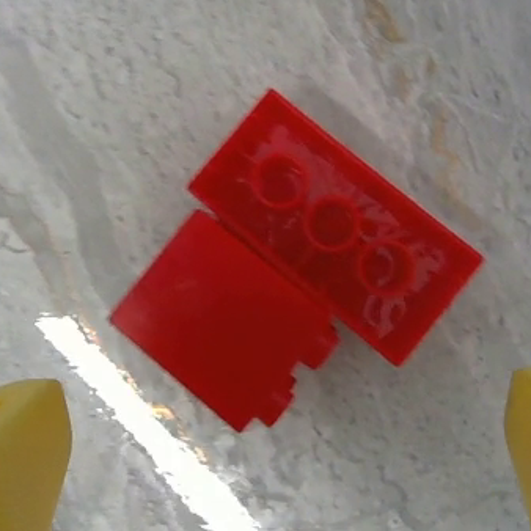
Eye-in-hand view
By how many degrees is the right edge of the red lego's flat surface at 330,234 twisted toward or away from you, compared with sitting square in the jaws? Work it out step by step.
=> Normal (right, down, forward): x=-0.06, y=0.03, z=-1.00
Line between the fingertips: x=1.00, y=-0.02, z=-0.03
Result: toward by 2 deg
